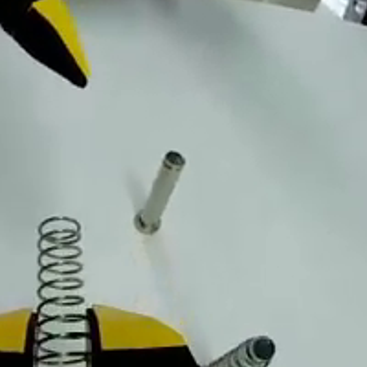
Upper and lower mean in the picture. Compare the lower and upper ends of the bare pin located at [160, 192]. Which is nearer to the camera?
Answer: Upper.
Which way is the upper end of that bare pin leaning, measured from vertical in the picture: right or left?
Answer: Right.
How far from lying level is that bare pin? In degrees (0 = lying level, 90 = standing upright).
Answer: 88 deg.
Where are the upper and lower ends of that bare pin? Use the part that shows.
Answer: [177, 152] and [142, 233]
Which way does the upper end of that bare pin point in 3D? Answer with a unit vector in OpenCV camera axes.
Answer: x=0.31, y=-0.65, z=-0.70
